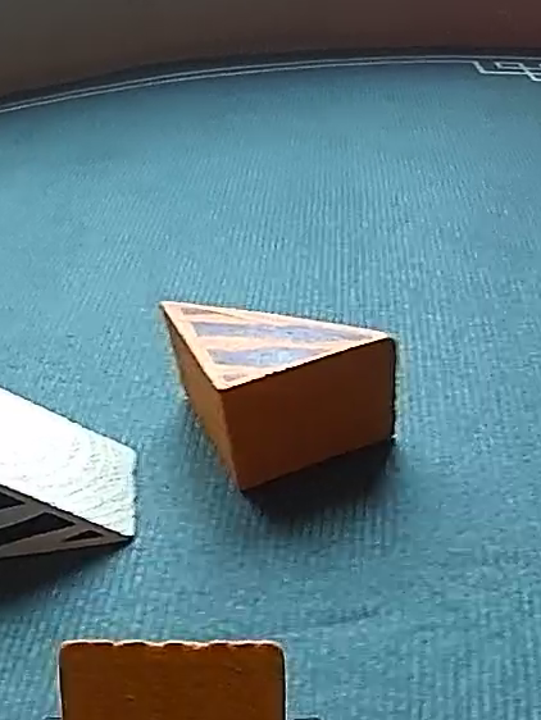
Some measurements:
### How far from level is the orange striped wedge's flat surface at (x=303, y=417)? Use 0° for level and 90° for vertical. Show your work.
Normal (right, down, forward): [0.37, 0.51, -0.78]
Up: [-0.10, -0.80, -0.59]
Result: 89 degrees

